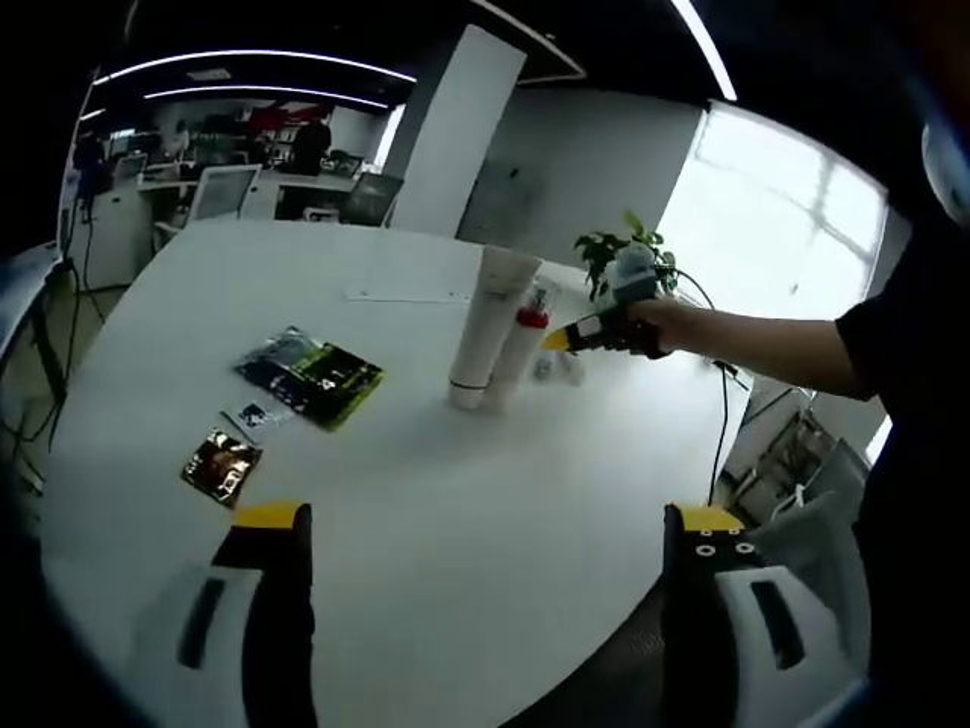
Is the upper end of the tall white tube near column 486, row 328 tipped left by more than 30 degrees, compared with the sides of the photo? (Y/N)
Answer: N
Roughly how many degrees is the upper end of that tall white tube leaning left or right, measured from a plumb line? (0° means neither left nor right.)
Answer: Left by 1 degree
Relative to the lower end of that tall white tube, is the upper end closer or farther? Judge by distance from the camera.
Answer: Closer
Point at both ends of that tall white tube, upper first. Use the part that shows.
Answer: column 514, row 249 and column 458, row 406
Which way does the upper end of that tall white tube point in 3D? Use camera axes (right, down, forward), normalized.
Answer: (0.31, -0.83, -0.47)
